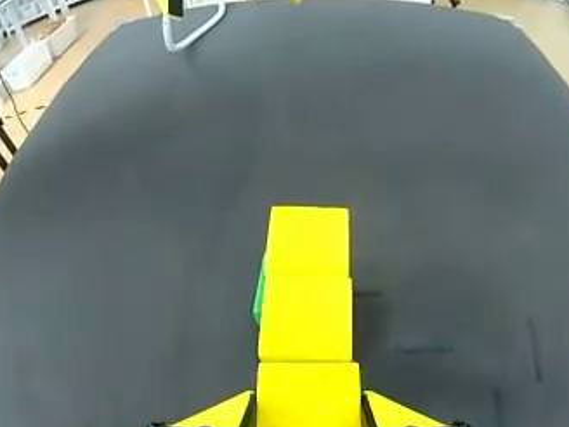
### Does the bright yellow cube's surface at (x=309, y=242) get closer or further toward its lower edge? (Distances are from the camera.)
Closer

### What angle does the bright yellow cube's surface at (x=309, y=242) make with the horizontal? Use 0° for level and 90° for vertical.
2 degrees

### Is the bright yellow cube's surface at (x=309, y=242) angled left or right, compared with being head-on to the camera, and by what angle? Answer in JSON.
{"direction": "left", "degrees": 2}

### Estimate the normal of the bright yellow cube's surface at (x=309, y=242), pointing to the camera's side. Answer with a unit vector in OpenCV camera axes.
[-0.09, -0.59, -0.80]

